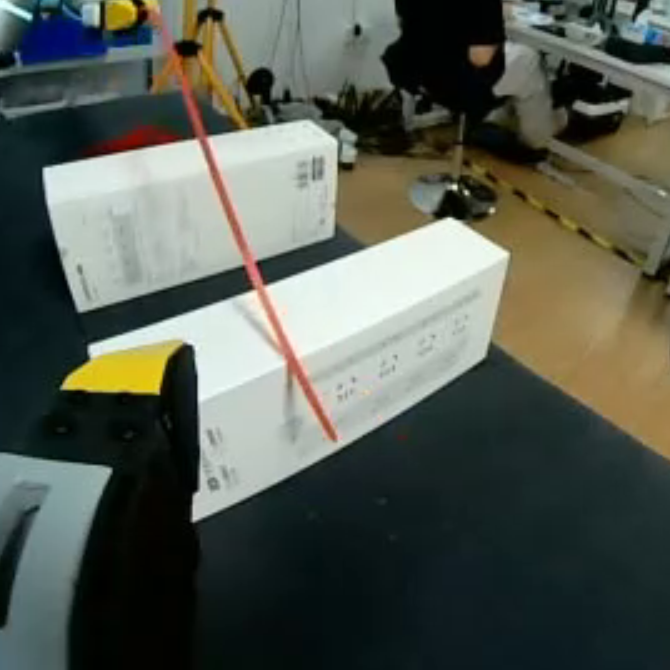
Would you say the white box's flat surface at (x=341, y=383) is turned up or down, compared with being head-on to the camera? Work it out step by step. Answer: Normal (right, down, forward): (0.57, 0.56, -0.59)
Result: Down
